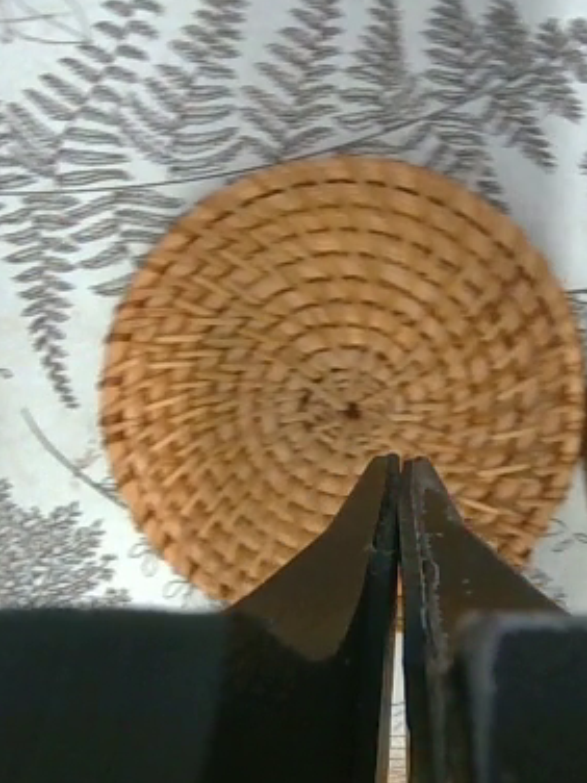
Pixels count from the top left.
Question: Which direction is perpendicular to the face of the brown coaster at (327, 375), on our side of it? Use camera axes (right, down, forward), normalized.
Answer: x=-0.13, y=0.14, z=-0.98

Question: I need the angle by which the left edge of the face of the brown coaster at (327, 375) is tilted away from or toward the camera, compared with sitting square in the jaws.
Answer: Toward by 1 deg

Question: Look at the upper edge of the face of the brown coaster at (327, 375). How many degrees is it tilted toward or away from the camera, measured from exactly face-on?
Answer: Toward by 7 deg

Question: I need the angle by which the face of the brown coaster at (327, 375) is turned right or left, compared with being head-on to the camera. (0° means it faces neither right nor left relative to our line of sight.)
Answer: Left by 5 deg

